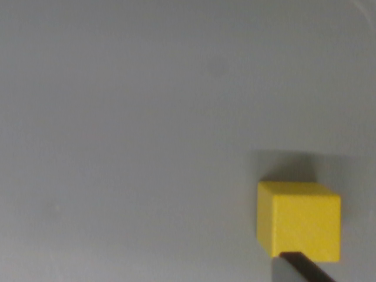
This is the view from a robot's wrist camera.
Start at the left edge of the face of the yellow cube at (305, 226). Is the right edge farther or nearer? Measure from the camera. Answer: farther
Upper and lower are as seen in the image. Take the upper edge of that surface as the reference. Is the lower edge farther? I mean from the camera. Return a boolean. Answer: true
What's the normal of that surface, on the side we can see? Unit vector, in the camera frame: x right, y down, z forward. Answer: [0.11, 0.12, -0.99]
